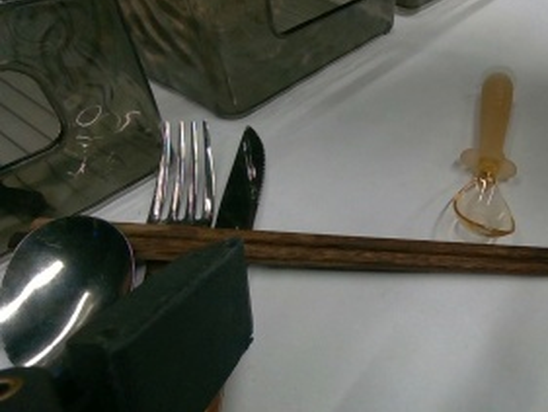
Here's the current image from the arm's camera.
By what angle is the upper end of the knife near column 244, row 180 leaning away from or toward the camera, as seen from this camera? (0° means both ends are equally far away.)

away from the camera by 47°

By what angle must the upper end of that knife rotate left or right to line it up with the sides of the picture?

turn it left by 14°

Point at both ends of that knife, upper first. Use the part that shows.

column 257, row 129 and column 232, row 231

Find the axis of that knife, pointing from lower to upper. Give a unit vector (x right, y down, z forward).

(0.12, -0.71, 0.69)

